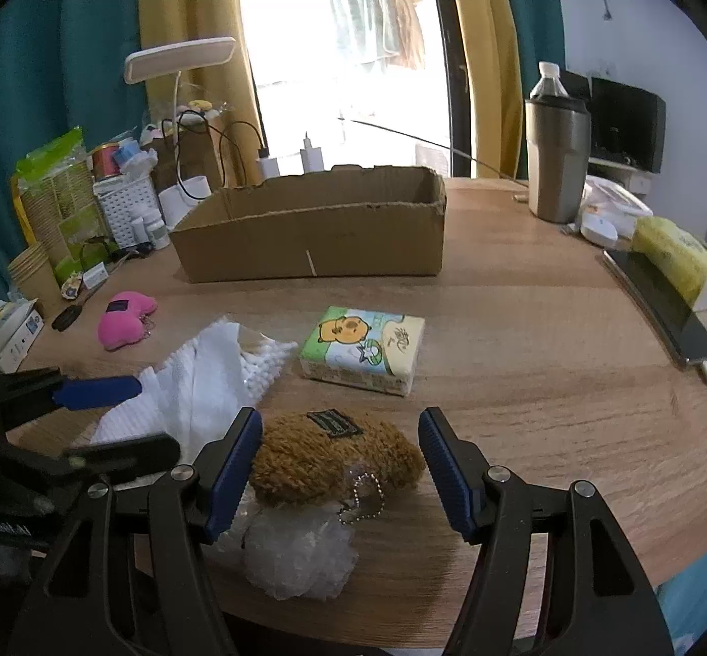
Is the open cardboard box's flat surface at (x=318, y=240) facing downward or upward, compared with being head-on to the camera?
downward
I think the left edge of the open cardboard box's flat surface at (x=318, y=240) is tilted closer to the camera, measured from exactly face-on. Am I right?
nope
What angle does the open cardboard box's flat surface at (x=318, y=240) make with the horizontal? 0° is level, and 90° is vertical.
81°
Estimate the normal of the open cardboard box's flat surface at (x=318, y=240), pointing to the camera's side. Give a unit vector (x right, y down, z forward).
[-0.13, 0.78, -0.61]
